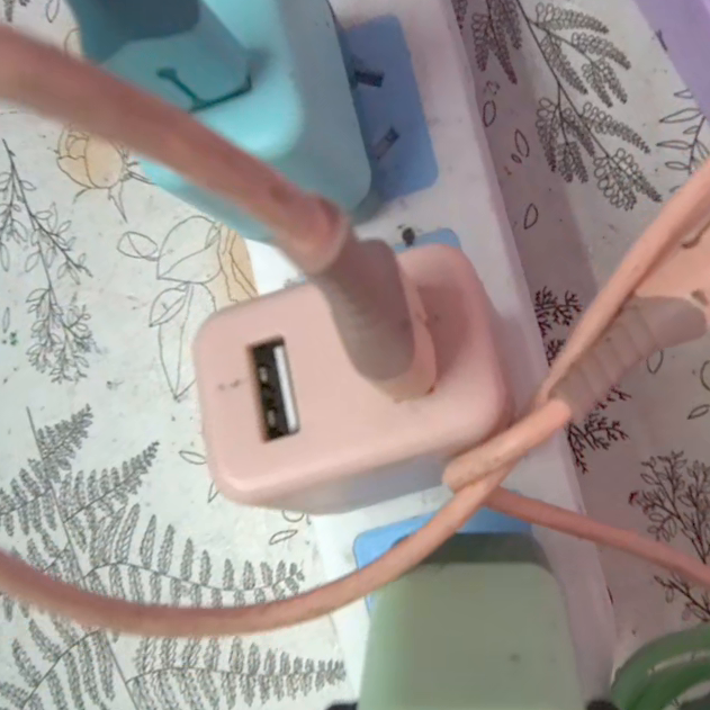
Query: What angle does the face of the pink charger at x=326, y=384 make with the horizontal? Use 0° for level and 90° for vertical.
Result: 6 degrees
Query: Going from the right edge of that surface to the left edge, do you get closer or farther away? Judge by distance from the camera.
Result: farther away
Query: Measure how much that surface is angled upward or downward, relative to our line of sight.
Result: 5 degrees up
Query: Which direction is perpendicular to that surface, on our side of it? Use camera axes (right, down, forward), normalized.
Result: x=-0.31, y=-0.12, z=-0.94
